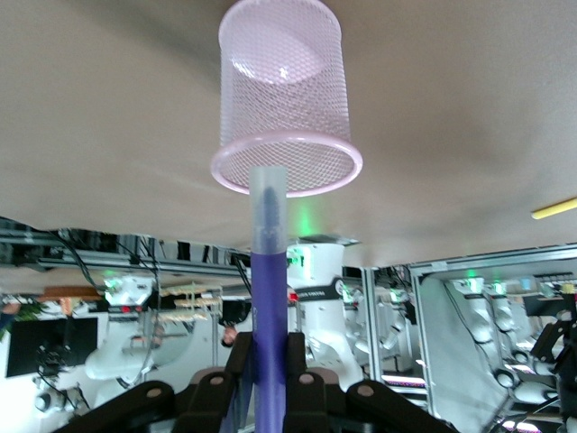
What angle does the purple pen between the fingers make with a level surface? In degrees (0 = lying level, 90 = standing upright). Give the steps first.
Ends: upper (267, 166); lower (272, 432)
Axis, lower to upper (right, down, forward): [-0.01, -1.00, -0.06]
Up: [0.05, 0.96, -0.26]
Result: 71 degrees
